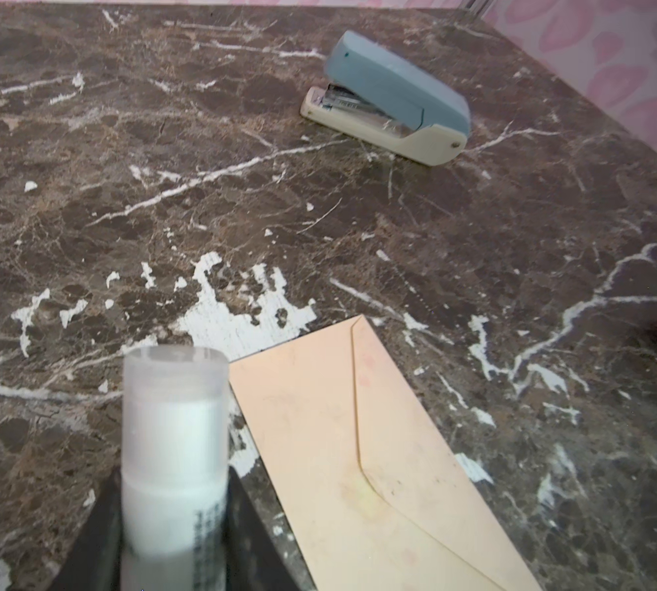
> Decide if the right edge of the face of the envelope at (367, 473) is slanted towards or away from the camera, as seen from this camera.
Away from the camera
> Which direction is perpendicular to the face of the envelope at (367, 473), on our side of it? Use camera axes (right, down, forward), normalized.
(0.47, -0.49, -0.74)
